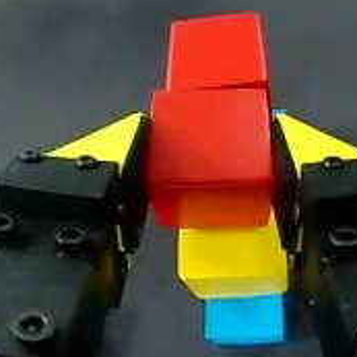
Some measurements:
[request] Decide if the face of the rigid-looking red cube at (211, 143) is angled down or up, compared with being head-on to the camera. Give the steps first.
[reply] Normal (right, down, forward): (-0.18, -0.40, -0.90)
Result: Up.
